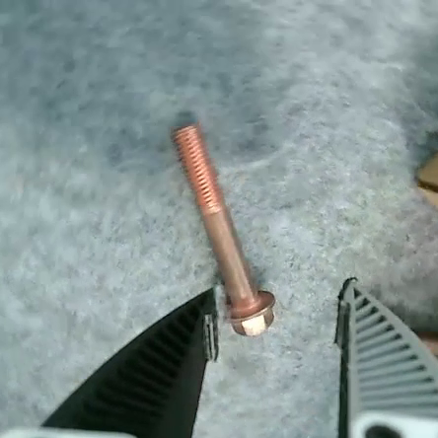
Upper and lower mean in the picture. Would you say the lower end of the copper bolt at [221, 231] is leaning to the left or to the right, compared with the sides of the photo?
To the right
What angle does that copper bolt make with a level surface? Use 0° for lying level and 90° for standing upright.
1°
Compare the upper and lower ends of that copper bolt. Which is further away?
The lower end
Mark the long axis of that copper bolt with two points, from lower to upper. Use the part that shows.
[259, 334] and [182, 125]
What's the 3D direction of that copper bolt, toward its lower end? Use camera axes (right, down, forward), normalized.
(0.33, 0.92, 0.21)
